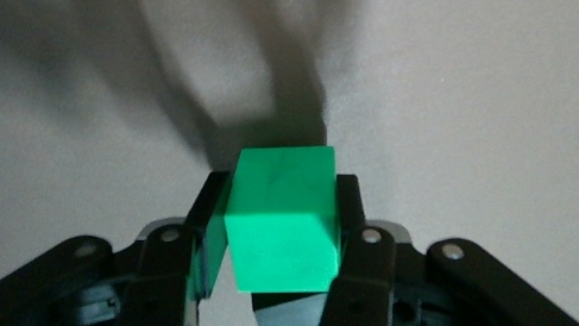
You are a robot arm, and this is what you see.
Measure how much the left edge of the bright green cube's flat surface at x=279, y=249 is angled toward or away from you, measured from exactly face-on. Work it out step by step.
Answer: Normal (right, down, forward): x=-0.08, y=0.50, z=-0.86
Result: Away from me by 7°
